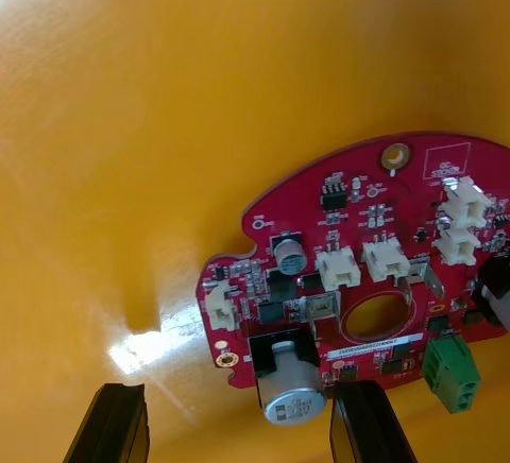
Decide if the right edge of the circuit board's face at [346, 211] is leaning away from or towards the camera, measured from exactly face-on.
away
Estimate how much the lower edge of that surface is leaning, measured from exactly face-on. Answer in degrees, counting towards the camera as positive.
-36
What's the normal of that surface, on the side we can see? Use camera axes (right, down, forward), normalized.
x=0.16, y=0.59, z=-0.79
